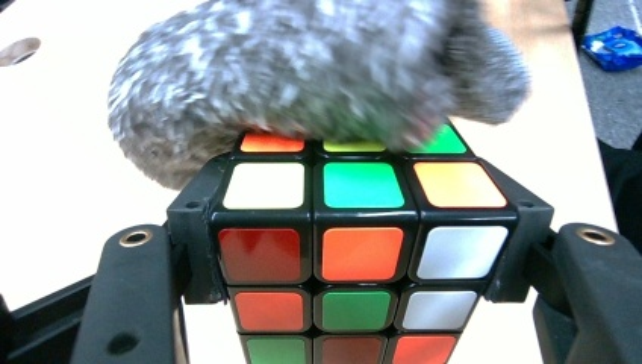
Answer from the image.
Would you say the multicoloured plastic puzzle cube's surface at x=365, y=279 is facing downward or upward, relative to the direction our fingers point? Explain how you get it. Normal (right, down, forward): [0.02, 0.51, -0.86]
Fingers: [0.00, -0.30, 0.95]
Result: down
